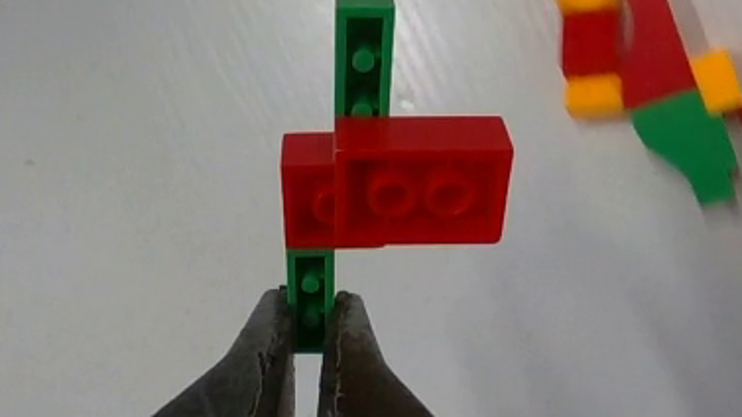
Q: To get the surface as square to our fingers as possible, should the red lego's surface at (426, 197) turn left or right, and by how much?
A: 0°
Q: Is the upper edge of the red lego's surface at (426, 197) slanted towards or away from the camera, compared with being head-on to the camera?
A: towards
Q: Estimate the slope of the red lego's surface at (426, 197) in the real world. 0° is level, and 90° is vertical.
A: 29°
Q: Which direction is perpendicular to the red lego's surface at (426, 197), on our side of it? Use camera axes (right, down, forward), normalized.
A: x=0.01, y=0.45, z=-0.89
